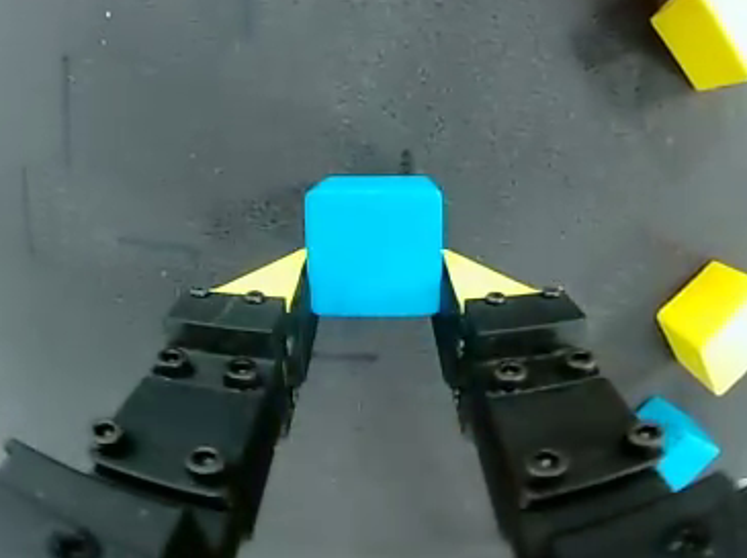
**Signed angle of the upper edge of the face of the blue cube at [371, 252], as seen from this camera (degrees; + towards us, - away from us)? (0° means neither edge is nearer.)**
18

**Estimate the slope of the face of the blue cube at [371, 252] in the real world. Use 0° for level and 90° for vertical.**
5 degrees

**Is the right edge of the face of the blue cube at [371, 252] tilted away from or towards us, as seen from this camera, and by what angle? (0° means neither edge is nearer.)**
towards by 2 degrees

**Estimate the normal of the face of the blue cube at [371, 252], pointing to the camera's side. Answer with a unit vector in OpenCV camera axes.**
(-0.02, 0.37, -0.93)

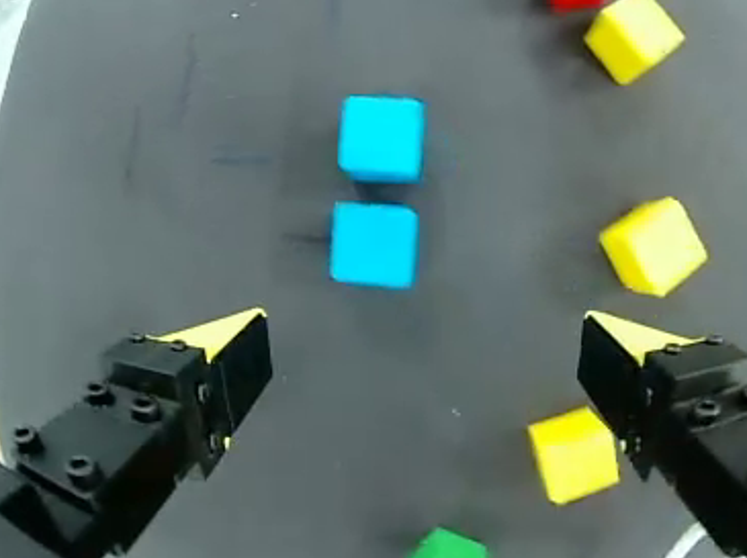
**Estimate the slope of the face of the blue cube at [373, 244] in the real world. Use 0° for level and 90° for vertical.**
2 degrees

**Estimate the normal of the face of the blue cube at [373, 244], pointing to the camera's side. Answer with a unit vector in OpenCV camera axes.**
(-0.12, 0.09, -0.99)

